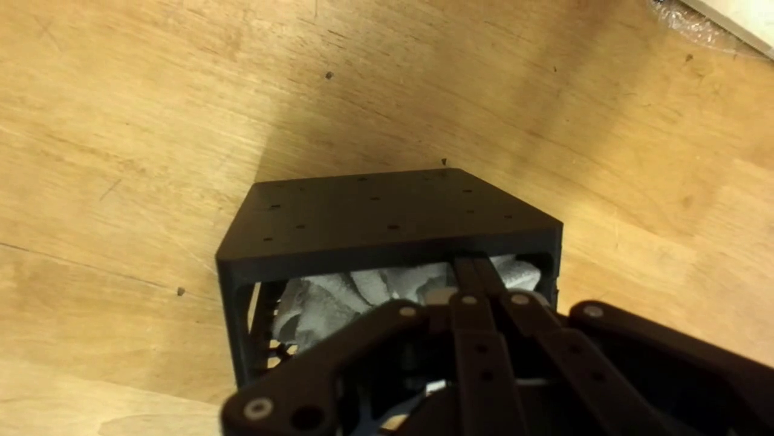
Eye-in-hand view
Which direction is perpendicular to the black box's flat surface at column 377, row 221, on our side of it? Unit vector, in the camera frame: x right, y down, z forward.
(-0.04, -0.96, -0.29)
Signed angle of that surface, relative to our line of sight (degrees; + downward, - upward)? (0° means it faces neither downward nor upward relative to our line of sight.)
-73
